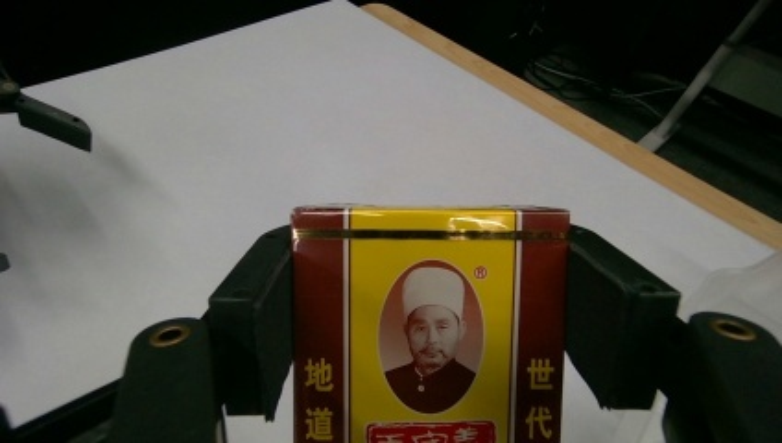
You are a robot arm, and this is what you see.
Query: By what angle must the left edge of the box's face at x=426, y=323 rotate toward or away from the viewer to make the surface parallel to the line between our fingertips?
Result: Turn it 1 deg away from the viewer
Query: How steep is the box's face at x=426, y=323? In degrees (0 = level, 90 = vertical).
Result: 40 deg
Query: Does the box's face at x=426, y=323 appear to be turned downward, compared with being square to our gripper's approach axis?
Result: No
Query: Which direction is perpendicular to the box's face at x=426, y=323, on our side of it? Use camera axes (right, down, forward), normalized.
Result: (0.02, 0.04, -1.00)
